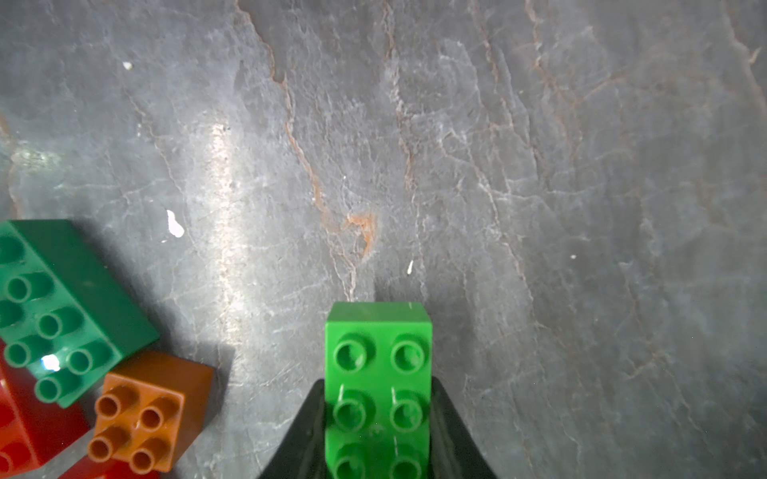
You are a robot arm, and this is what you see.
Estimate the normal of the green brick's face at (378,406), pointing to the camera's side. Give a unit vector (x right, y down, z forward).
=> [0.02, 0.02, -1.00]
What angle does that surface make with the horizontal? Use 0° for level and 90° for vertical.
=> 3°
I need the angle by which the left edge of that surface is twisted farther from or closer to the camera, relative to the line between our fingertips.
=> 0°
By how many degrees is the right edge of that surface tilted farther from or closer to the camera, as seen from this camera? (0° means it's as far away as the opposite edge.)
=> 0°
